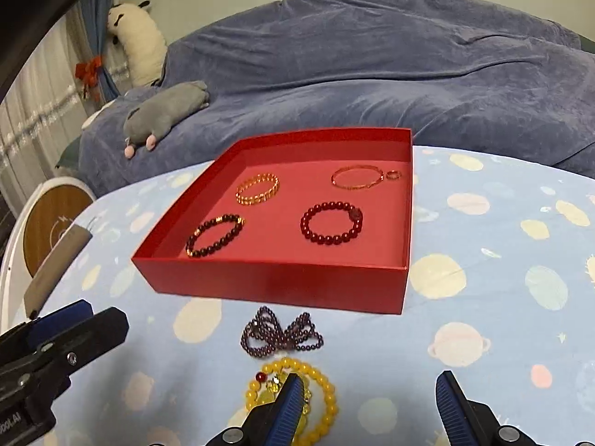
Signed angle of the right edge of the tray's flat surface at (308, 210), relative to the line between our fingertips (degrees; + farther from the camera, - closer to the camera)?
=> -2
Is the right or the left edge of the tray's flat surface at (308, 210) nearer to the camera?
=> Right
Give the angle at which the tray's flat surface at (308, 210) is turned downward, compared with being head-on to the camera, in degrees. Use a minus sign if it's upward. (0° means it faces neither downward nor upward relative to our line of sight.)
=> -54
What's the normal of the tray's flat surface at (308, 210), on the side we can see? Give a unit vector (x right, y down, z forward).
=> [-0.21, -0.77, -0.60]
